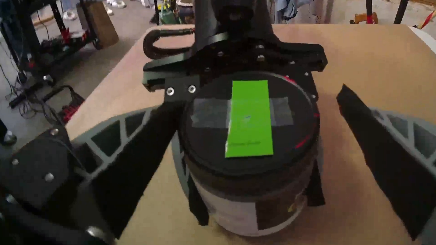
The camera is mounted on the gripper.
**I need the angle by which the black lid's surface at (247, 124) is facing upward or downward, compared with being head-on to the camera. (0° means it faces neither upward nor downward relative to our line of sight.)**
33° upward

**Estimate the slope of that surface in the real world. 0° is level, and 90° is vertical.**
6°

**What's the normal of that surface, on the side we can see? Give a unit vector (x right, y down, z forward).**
x=-0.15, y=-0.55, z=-0.82

